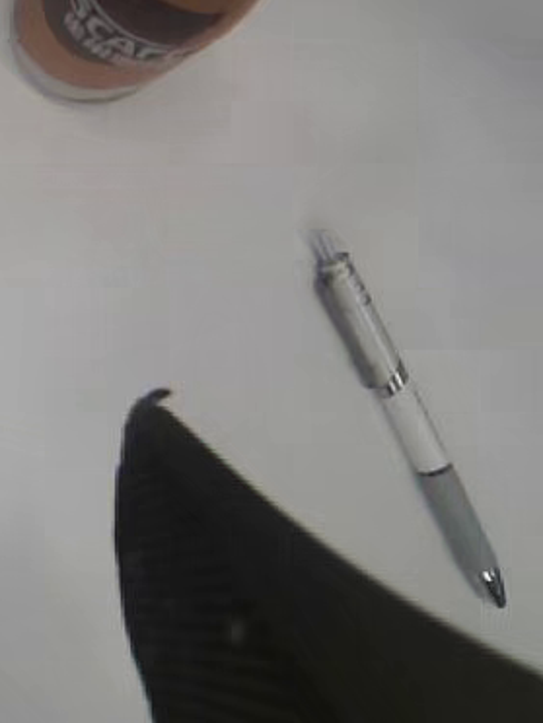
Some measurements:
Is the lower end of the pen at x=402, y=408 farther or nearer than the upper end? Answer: Farther.
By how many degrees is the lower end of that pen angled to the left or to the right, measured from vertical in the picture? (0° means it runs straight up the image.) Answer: To the right by 26 deg.
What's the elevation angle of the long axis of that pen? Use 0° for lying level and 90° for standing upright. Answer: 2 deg.
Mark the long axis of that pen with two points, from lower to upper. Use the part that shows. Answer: x=500, y=607 and x=314, y=232
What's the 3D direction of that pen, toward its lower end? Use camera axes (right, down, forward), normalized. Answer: [0.40, 0.88, 0.28]
